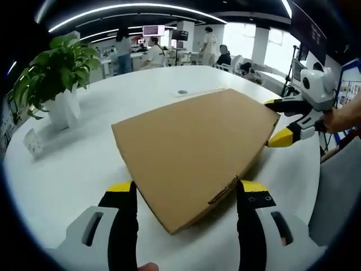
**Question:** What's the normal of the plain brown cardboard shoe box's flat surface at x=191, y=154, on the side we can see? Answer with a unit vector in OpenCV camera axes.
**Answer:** [0.05, -0.72, -0.69]

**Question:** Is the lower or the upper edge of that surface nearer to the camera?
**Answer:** The lower edge.

